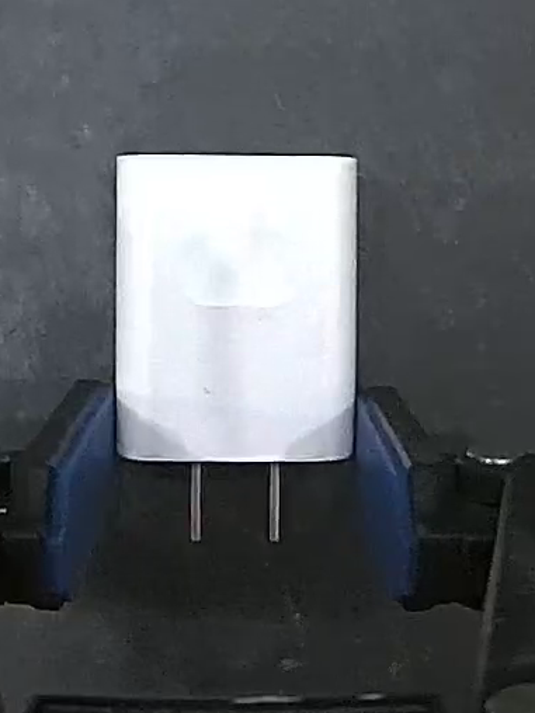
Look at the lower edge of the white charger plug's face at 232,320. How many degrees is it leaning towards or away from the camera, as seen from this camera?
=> Away by 4°.
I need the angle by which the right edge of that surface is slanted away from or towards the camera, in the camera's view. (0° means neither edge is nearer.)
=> Away by 1°.
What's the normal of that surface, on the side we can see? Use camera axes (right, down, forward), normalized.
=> x=0.04, y=0.11, z=-0.99
